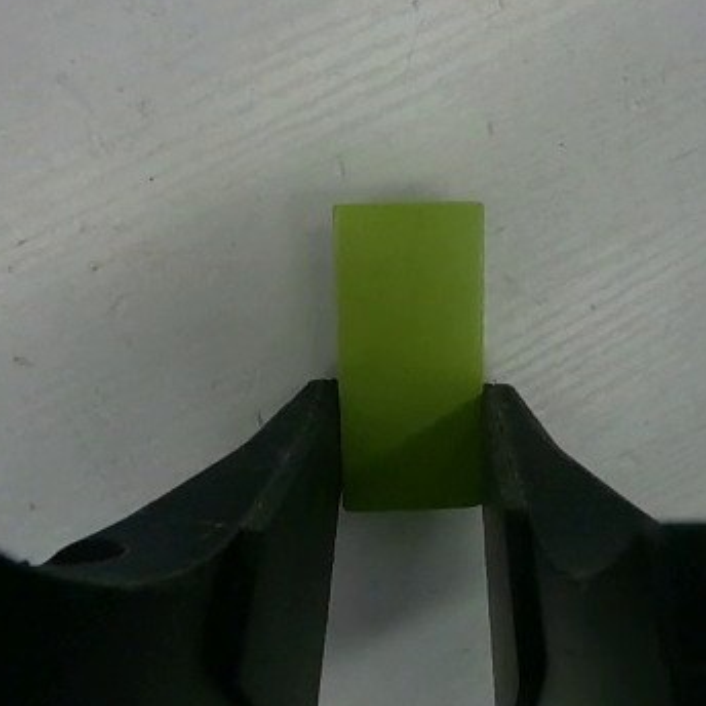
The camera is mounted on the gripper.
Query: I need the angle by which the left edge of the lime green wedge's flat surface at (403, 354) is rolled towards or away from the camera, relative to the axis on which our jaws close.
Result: 5 degrees towards the camera
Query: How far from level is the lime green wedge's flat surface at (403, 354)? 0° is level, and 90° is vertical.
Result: 3 degrees
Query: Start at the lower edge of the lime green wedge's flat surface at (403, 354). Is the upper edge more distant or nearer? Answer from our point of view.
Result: Nearer
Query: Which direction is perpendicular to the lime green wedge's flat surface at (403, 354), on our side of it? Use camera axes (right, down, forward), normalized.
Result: [-0.02, 0.18, -0.98]
